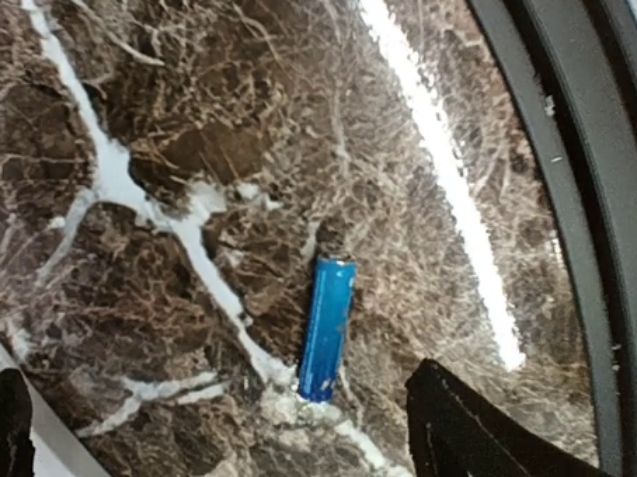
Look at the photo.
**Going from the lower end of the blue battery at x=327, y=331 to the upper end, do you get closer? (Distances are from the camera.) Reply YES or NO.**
YES

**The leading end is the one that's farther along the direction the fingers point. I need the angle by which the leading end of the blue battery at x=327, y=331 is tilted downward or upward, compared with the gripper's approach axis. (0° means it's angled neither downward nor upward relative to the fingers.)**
upward by 64°

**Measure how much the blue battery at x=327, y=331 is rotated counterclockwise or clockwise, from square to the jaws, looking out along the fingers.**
clockwise by 10°

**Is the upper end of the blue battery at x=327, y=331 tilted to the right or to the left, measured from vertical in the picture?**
to the right

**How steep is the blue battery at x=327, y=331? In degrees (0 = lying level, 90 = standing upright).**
4°

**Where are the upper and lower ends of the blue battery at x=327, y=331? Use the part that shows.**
x=340, y=260 and x=312, y=401

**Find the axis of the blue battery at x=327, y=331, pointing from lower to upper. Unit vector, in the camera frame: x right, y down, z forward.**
(0.14, -0.98, -0.13)

